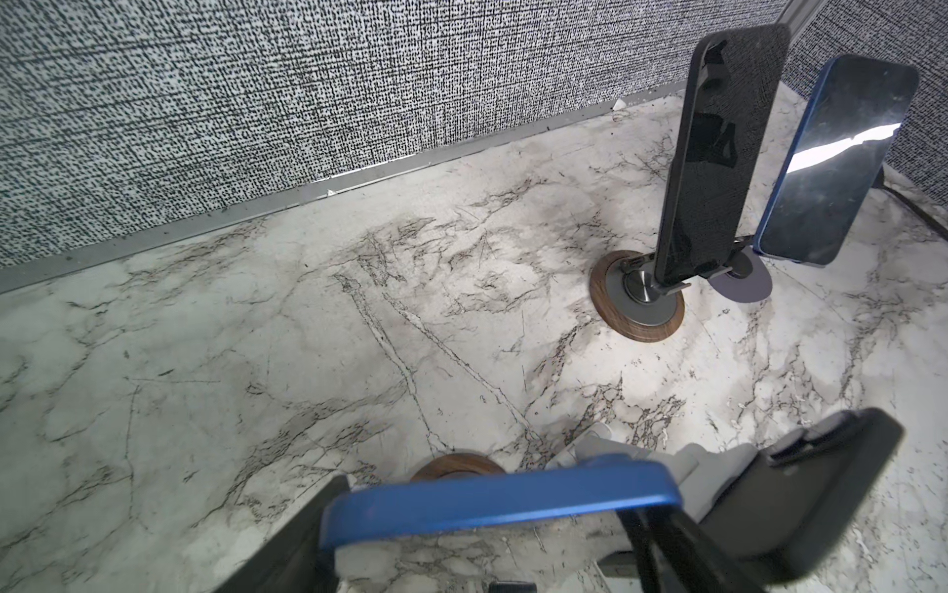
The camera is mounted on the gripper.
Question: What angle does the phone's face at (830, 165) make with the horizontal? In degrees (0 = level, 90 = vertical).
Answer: 48°

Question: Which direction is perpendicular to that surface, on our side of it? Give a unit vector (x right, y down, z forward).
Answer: [-0.12, 0.29, -0.95]

